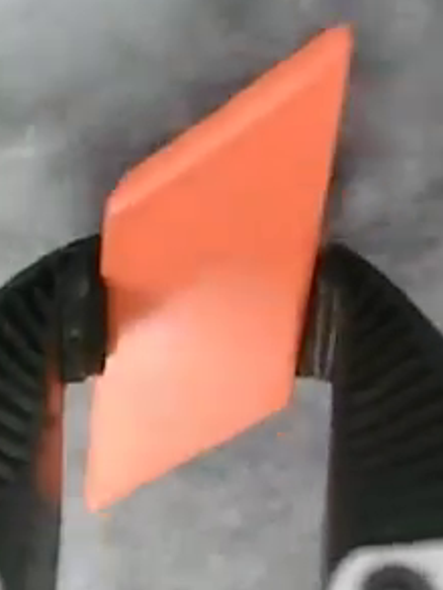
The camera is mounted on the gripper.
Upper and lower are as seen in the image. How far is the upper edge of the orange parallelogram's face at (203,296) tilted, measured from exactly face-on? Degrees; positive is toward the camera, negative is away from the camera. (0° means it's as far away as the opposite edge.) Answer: 36
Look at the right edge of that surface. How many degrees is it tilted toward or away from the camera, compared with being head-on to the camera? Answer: toward the camera by 5 degrees
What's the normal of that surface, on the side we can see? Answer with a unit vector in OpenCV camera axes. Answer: x=-0.05, y=0.58, z=-0.81
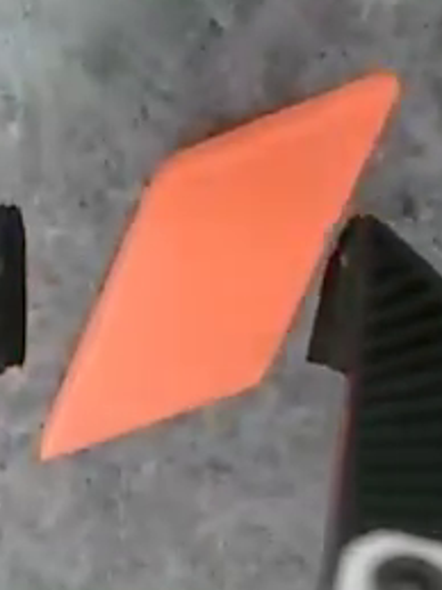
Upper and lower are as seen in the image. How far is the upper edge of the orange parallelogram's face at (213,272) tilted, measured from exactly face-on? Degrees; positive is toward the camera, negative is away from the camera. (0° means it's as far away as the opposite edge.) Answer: 27
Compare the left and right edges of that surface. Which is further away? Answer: the right edge
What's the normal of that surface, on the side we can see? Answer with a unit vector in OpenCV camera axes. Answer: x=0.13, y=0.46, z=-0.88
